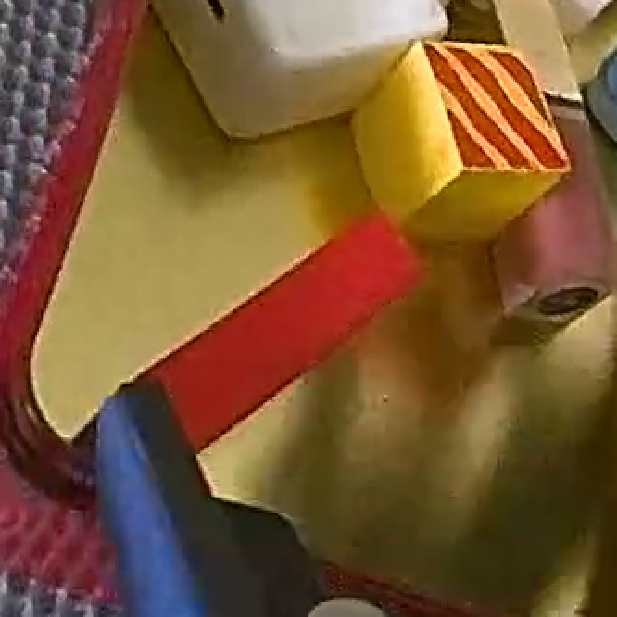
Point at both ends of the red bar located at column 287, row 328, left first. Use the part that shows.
column 167, row 418 and column 404, row 235
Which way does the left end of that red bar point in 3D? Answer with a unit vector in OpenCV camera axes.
[-0.65, 0.50, -0.57]
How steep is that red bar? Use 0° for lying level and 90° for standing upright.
0 degrees
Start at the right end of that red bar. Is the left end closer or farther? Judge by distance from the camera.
closer
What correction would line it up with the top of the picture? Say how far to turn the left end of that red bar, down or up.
turn it 38 degrees up
